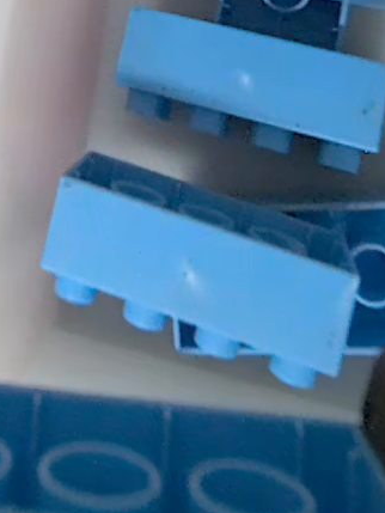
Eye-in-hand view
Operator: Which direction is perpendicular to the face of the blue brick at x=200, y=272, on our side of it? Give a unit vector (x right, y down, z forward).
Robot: [-0.11, 0.19, -0.97]
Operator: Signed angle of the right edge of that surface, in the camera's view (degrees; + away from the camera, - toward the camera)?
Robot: -6
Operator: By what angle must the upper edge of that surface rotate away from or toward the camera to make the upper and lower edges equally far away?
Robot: Turn it away from the camera by 12 degrees
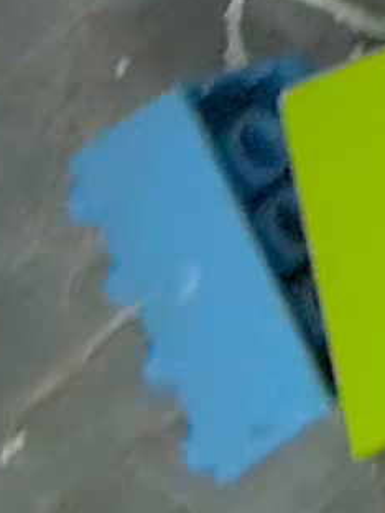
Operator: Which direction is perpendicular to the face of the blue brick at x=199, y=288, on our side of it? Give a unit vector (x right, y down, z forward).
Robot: [-0.55, 0.21, -0.81]
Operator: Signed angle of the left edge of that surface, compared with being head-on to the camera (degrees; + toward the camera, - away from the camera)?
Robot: -34
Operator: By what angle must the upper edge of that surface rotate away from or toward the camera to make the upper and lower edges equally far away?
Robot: Turn it away from the camera by 16 degrees
